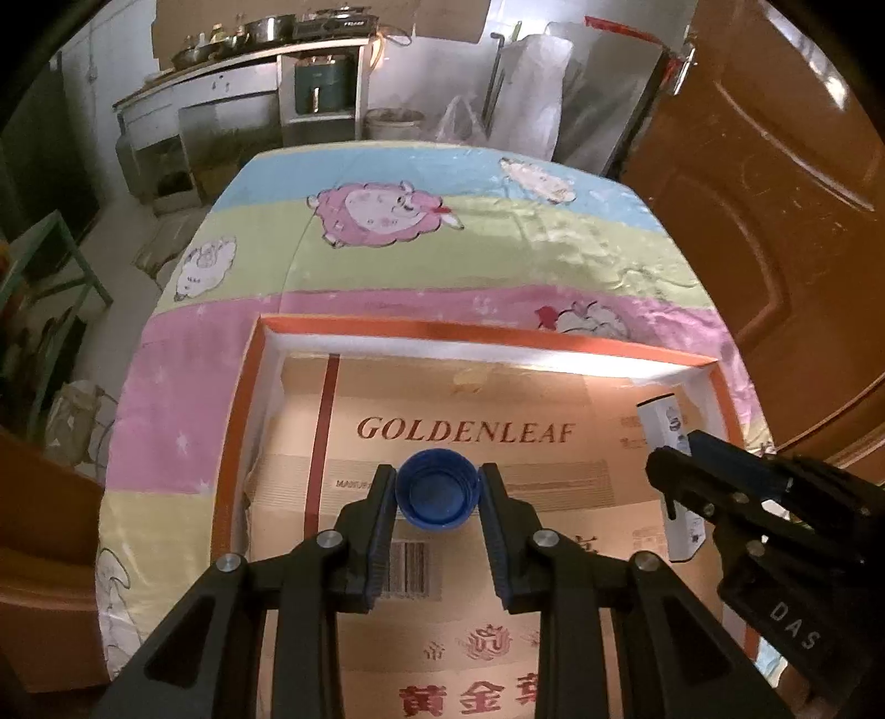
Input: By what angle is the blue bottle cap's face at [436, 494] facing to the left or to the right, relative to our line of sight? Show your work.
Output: Normal (right, down, forward): x=-0.03, y=-0.31, z=-0.95
Result: 3 deg left
